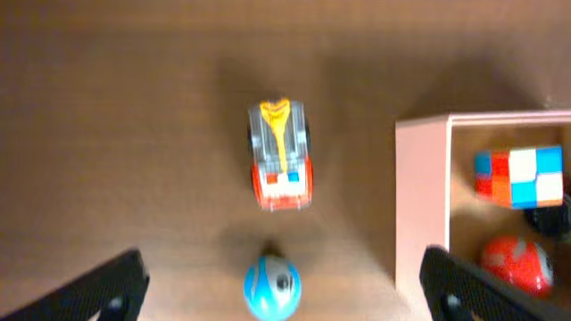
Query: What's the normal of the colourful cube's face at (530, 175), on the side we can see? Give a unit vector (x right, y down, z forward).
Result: [0.02, 0.05, -1.00]
